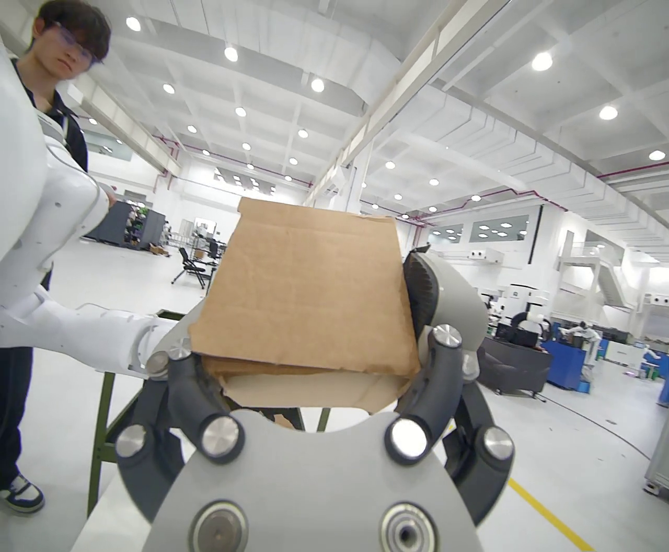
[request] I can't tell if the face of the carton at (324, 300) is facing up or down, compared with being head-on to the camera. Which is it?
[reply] up
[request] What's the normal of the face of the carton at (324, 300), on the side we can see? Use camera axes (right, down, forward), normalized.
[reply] [0.13, -0.56, -0.82]
